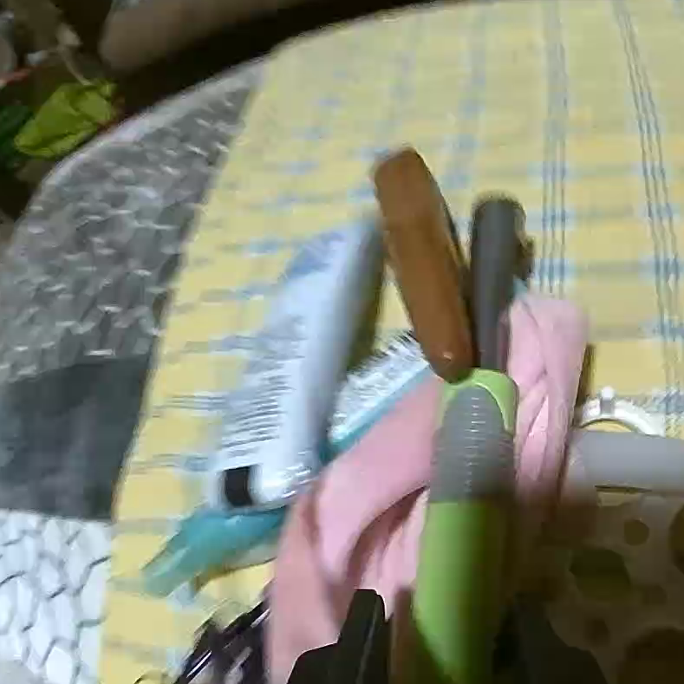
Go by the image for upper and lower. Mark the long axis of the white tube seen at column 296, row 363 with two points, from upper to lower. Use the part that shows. column 354, row 211 and column 248, row 518
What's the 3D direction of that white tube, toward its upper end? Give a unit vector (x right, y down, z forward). [0.22, -0.75, 0.63]
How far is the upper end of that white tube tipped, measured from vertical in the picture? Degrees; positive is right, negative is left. 19
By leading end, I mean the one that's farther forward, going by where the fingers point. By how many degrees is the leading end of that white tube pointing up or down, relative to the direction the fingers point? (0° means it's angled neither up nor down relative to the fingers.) up by 48 degrees
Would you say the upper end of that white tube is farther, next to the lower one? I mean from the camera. yes
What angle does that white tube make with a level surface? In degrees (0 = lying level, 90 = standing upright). 14 degrees
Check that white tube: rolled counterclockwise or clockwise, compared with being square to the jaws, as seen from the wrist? clockwise
